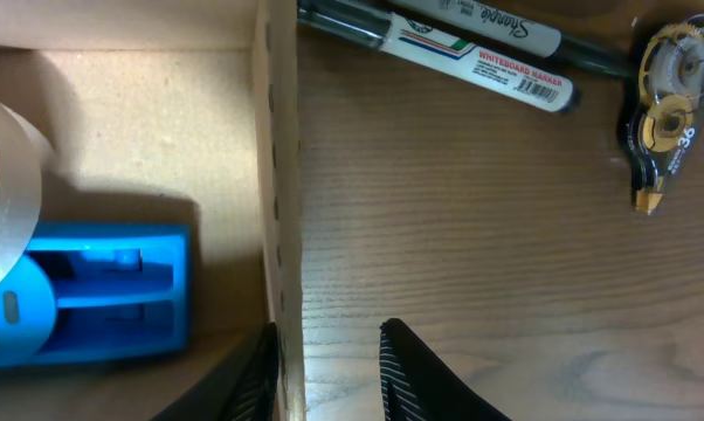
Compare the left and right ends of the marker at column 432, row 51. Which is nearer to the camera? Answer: left
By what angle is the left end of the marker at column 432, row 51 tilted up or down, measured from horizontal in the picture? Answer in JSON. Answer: {"direction": "up", "degrees": 18}
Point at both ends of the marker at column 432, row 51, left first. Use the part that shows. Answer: column 298, row 7 and column 578, row 99
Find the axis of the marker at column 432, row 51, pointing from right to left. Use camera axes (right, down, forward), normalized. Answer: x=-0.94, y=-0.20, z=-0.28
